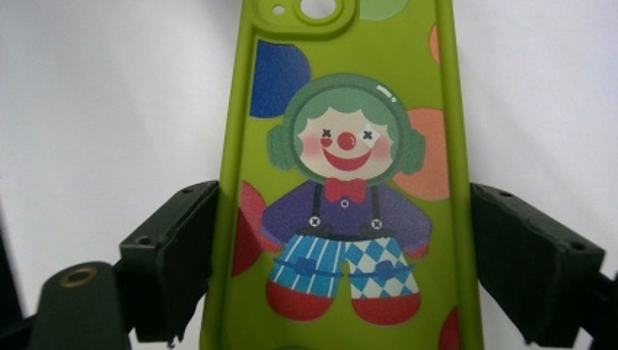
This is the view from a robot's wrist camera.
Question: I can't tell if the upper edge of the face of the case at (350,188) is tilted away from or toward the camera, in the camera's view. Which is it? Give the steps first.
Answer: Normal (right, down, forward): x=-0.03, y=-0.31, z=-0.95
Result: away

